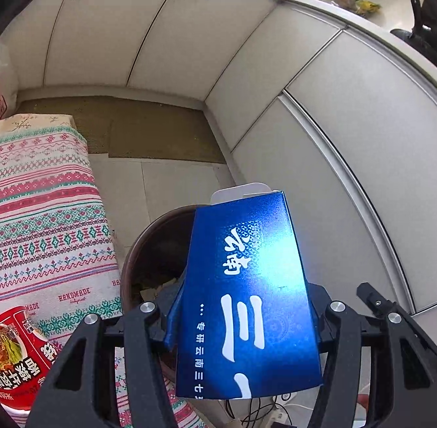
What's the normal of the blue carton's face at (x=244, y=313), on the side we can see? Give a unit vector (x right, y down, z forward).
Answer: x=-0.25, y=-0.71, z=-0.66
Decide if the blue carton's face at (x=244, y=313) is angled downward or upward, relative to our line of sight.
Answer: upward
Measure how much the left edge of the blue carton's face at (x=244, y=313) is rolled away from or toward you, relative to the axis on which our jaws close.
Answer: away from me by 10°
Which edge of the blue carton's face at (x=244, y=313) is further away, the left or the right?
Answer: the left edge
